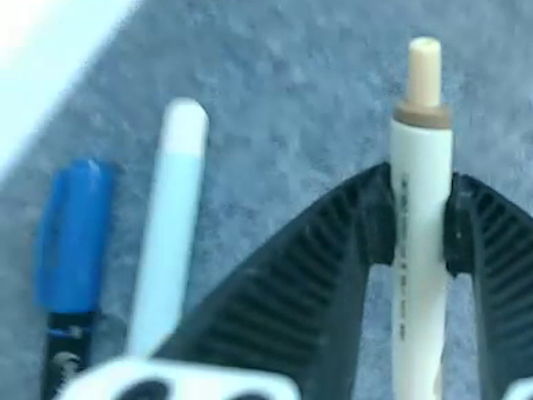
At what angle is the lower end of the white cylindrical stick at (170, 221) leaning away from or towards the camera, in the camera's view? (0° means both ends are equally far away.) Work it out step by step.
Ends: lower (153, 355); upper (186, 99)
Axis, upper to lower (right, down, forward): x=-0.07, y=1.00, z=0.06
Result: Away by 5°

